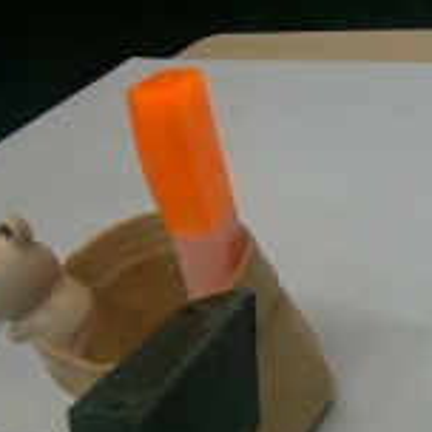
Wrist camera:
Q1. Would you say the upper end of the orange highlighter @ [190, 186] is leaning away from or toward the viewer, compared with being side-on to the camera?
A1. toward the viewer

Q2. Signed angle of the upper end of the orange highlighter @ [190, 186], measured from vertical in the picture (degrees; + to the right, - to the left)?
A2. -17

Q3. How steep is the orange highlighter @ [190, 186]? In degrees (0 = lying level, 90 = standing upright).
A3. 74 degrees

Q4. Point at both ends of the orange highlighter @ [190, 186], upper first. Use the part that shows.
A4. [156, 71] and [222, 292]

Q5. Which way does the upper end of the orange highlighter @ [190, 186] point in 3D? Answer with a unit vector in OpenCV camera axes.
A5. x=-0.24, y=-0.92, z=-0.32

